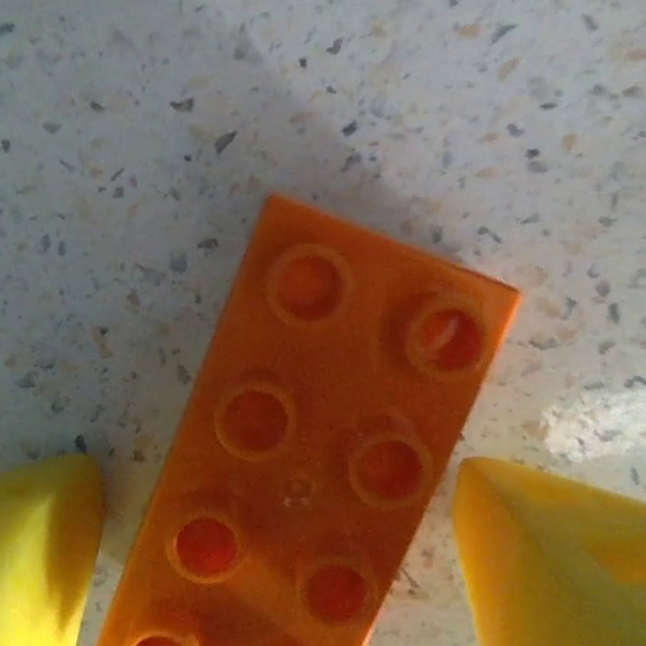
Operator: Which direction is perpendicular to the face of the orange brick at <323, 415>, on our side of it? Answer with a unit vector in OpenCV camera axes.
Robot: [0.01, 0.26, -0.97]
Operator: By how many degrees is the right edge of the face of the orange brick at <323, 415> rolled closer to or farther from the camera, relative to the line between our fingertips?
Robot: 3° closer
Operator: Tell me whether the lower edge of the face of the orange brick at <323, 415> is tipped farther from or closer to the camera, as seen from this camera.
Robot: Farther
